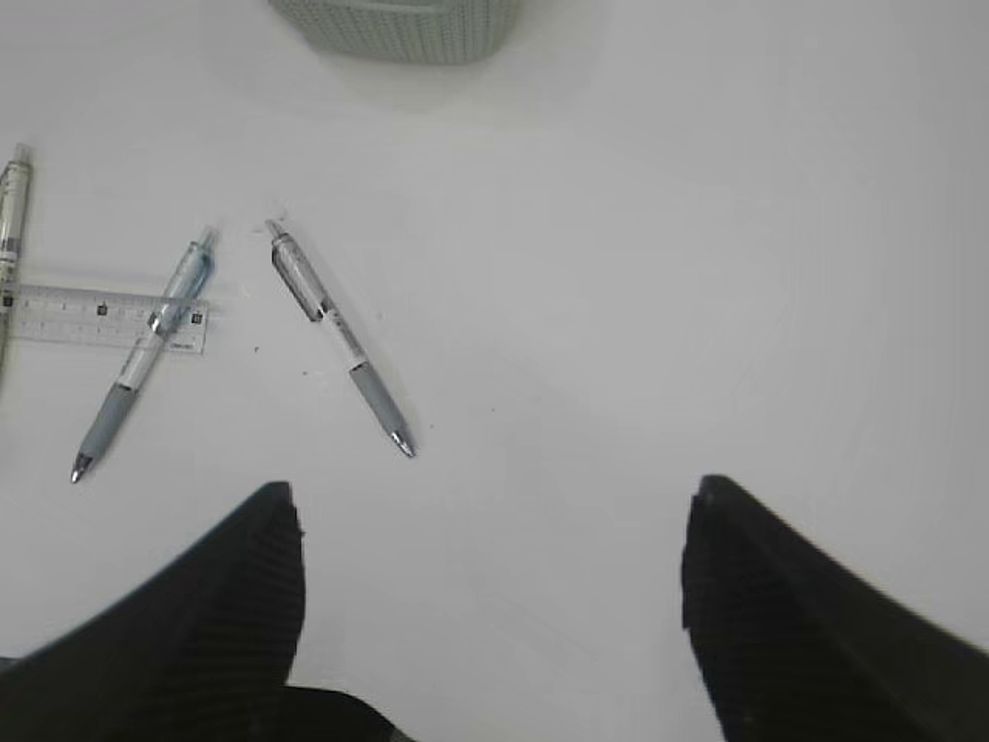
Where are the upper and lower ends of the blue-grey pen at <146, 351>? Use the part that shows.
<214, 230> and <73, 482>
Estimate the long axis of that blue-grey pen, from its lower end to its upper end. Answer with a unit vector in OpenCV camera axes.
x=0.43, y=-0.90, z=0.10
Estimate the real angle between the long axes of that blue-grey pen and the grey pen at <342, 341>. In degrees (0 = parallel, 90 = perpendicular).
60 degrees
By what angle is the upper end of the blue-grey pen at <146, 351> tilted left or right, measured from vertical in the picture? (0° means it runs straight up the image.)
Right by 29 degrees
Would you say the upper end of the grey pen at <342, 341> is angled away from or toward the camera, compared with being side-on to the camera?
Away from the camera
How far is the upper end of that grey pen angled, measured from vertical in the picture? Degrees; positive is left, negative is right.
33
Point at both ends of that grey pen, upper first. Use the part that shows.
<265, 222> and <416, 454>
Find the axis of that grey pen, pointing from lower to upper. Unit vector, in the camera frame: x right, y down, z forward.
x=-0.56, y=-0.82, z=0.10
